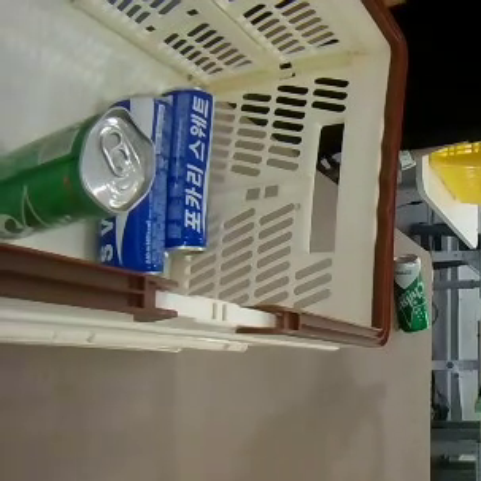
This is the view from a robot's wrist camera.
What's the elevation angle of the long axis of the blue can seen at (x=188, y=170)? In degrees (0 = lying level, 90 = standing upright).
1 degree
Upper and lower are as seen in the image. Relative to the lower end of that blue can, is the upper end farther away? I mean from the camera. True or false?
true
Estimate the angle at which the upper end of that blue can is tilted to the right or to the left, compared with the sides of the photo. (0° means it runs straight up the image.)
3 degrees right
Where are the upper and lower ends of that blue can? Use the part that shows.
(x=196, y=88) and (x=186, y=252)
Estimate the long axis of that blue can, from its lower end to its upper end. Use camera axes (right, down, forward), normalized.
[-0.01, -0.99, 0.10]
